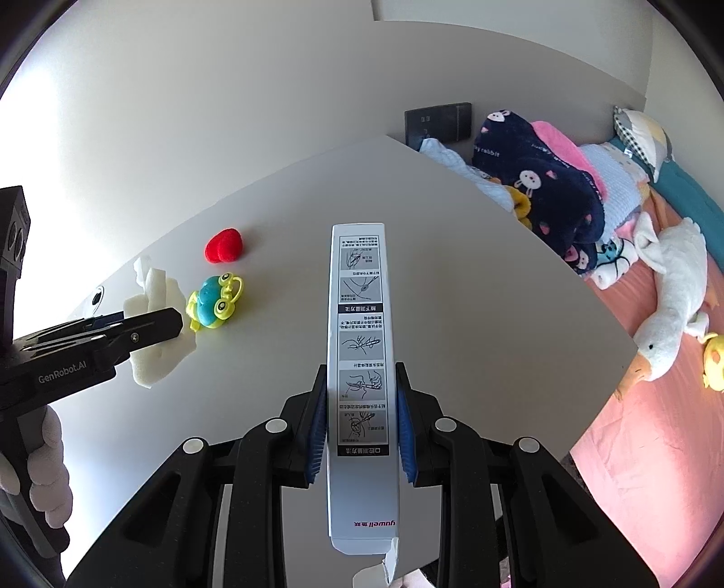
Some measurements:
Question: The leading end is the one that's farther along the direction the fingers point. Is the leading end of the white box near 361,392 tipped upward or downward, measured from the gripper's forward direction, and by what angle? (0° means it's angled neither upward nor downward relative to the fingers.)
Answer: 49° upward

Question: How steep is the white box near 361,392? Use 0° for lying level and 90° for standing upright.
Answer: 6°

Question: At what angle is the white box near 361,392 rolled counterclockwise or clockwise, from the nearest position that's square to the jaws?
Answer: 2° counterclockwise

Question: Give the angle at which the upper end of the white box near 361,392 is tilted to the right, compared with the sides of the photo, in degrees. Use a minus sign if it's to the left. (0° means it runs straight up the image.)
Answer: -1

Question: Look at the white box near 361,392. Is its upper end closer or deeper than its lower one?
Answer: deeper

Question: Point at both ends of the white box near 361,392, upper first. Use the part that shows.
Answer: 357,223 and 364,558

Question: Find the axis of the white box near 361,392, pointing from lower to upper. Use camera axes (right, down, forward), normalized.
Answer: (-0.02, -0.88, 0.47)

